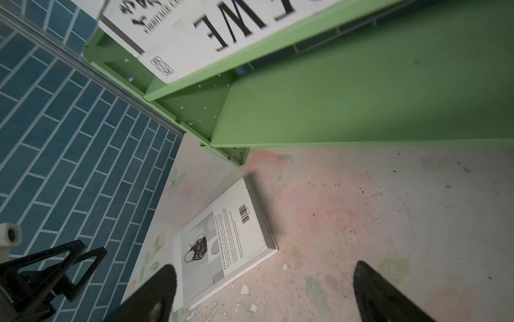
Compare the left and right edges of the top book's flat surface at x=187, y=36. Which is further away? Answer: left
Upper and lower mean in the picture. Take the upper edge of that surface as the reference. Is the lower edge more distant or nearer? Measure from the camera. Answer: more distant
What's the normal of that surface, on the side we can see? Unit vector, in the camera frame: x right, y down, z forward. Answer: (-0.32, 0.88, -0.35)
